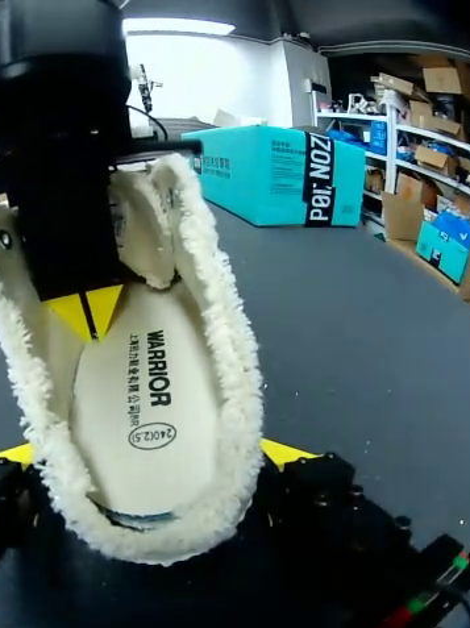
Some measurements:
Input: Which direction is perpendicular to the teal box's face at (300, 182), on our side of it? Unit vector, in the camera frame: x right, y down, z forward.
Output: (0.40, 0.56, -0.73)
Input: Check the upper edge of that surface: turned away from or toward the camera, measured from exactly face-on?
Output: toward the camera
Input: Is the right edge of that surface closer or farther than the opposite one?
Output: farther
